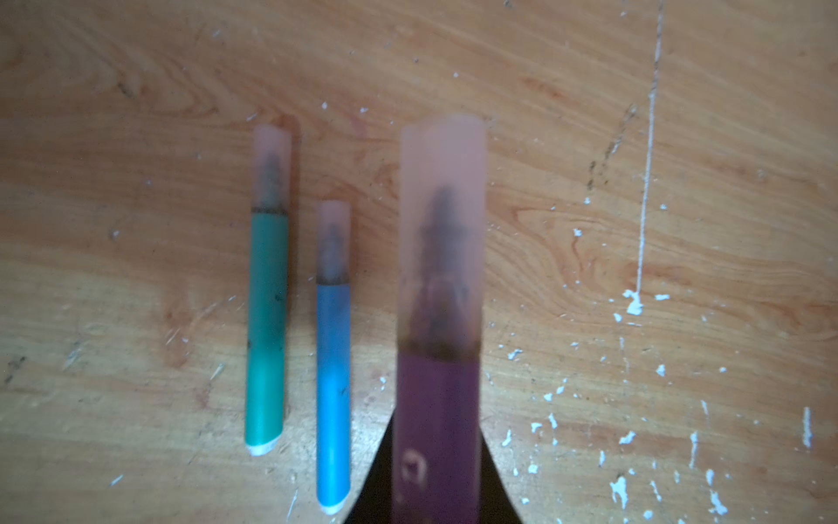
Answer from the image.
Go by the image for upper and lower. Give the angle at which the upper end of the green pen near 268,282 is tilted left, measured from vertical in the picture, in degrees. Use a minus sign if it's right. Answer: -2
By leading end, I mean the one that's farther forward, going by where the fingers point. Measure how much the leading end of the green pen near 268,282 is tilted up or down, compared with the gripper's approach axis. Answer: 63° up
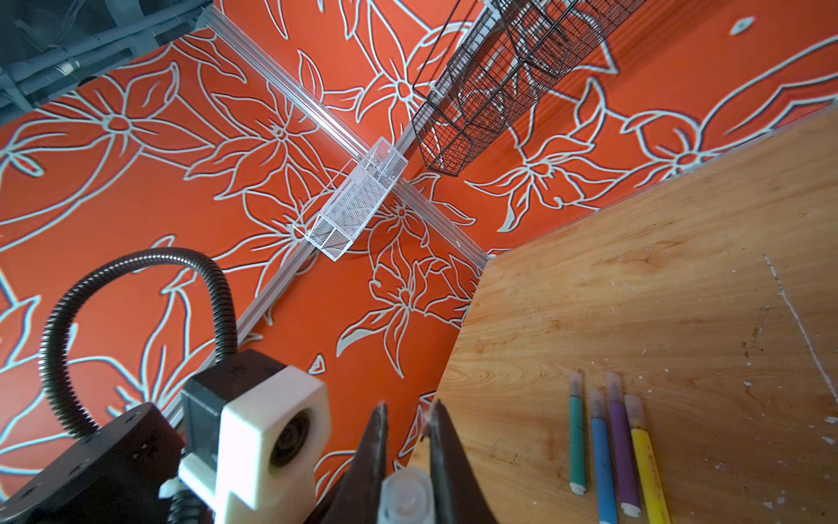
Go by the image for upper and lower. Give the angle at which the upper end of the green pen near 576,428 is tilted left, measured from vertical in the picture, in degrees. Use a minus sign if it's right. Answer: 1
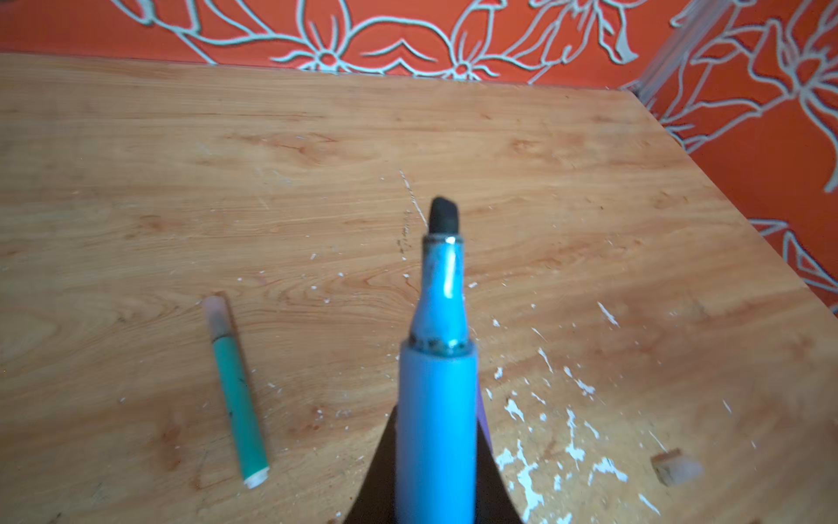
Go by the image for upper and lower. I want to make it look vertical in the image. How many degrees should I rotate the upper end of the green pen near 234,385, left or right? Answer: turn it 13° right
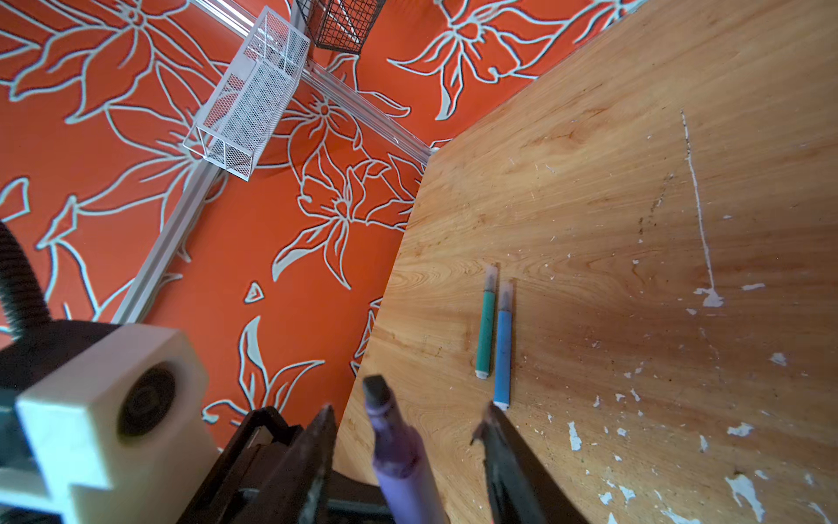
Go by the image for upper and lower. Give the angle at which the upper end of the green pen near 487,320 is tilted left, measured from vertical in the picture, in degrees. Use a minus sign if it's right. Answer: -6
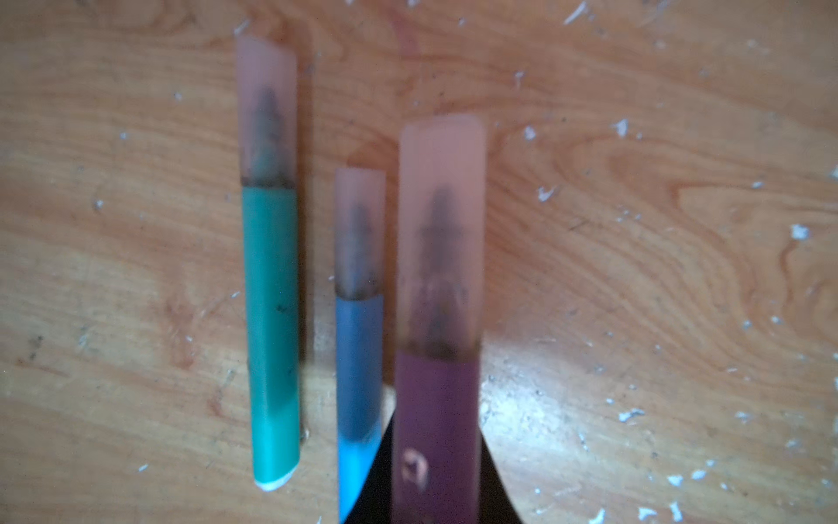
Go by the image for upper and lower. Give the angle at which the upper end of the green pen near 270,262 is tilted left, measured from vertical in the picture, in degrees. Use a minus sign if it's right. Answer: 2
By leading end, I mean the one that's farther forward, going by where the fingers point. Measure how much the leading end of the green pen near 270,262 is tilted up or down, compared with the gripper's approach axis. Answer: 73° up
